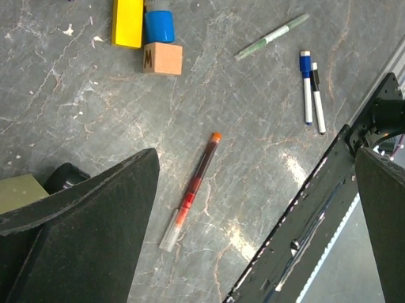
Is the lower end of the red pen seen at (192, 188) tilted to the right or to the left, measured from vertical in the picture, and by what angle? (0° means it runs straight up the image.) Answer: left by 24 degrees
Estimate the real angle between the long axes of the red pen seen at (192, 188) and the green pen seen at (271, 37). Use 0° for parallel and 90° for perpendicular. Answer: 30 degrees
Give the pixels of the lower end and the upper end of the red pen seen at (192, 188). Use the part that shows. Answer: (165, 250) and (218, 133)
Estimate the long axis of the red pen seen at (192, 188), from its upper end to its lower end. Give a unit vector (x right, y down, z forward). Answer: (-0.41, 0.90, -0.16)
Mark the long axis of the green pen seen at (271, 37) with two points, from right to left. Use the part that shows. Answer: (308, 14) and (235, 58)
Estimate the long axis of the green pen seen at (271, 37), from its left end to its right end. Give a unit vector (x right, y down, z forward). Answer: (0.74, -0.56, 0.37)
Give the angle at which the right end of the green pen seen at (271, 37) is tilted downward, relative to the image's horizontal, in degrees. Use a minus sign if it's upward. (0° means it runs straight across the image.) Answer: -31
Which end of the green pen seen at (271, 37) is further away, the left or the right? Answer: right
